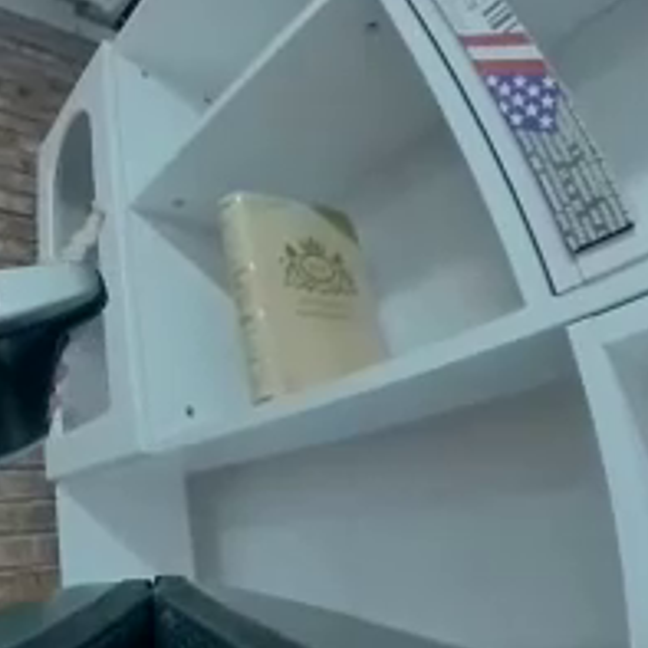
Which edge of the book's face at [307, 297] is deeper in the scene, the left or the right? Right.
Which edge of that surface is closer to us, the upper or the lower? Lower.
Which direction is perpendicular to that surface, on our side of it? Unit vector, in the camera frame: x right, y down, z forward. [0.65, -0.34, -0.68]
